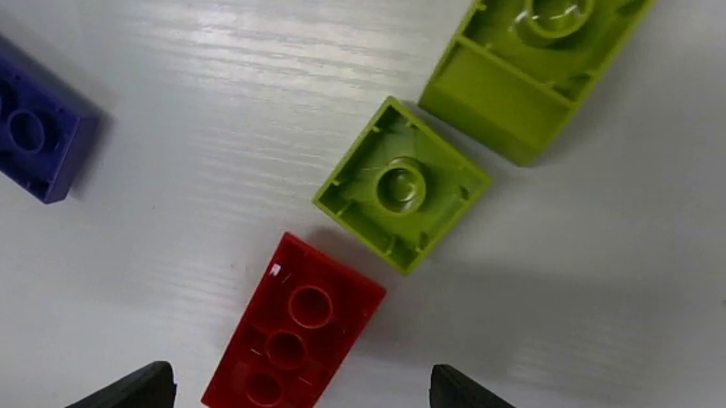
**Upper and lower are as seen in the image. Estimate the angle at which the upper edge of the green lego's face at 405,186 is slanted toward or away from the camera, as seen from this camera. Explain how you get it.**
Normal (right, down, forward): [-0.18, 0.13, -0.98]
Result: 6° toward.

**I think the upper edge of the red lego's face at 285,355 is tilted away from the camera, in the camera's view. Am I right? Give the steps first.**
Normal (right, down, forward): [-0.09, 0.14, -0.99]
Result: No.

